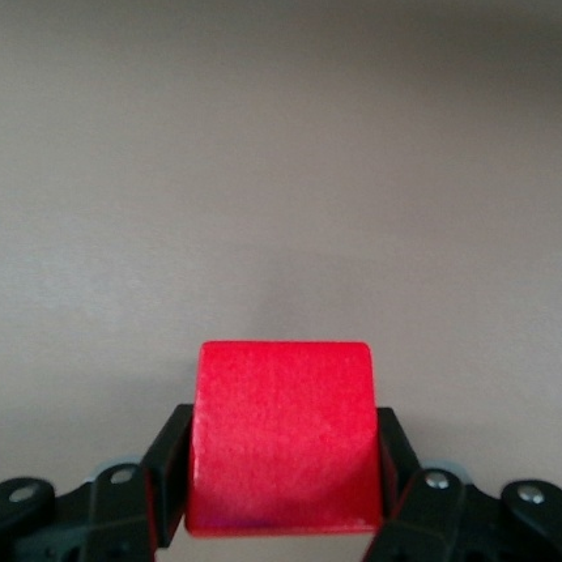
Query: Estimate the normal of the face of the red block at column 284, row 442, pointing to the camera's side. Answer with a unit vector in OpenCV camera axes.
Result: x=0.02, y=-0.38, z=-0.93
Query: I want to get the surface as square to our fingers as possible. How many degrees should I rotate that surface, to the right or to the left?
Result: turn it to the left by 6 deg
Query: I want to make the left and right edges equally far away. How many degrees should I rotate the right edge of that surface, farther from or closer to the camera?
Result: turn it closer to the camera by 1 deg
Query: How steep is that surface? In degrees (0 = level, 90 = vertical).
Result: 12 deg
